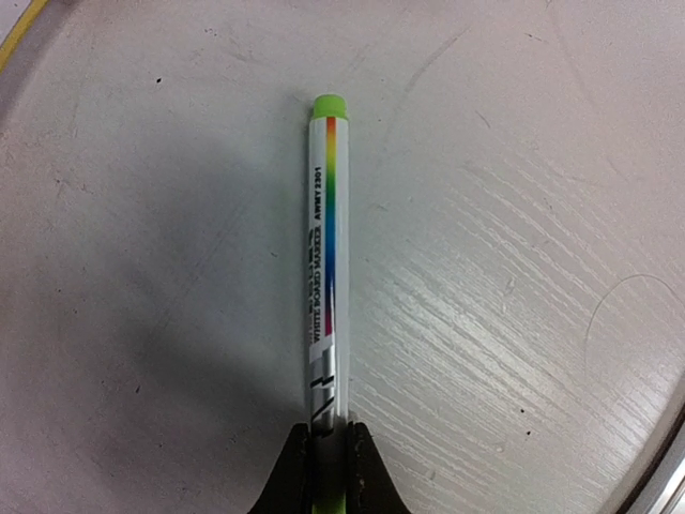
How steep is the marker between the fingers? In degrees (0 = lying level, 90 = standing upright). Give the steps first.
Ends: upper [328, 94]; lower [331, 513]
Axis, lower to upper (right, down, forward): x=-0.01, y=-0.99, z=0.10
Up: x=0.02, y=-0.06, z=-1.00
Result: 2 degrees
